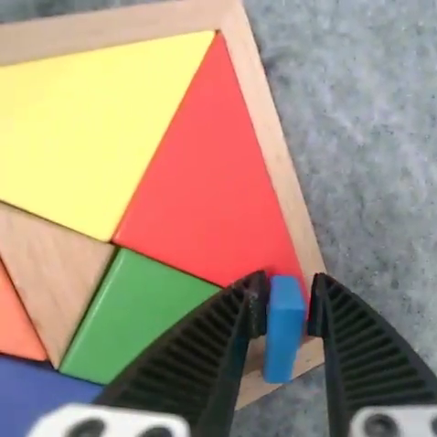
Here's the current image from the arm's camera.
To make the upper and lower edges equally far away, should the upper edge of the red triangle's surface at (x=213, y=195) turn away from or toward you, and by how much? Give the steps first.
Normal (right, down, forward): (0.27, 0.00, -0.96)
Result: Turn it 3° toward me.
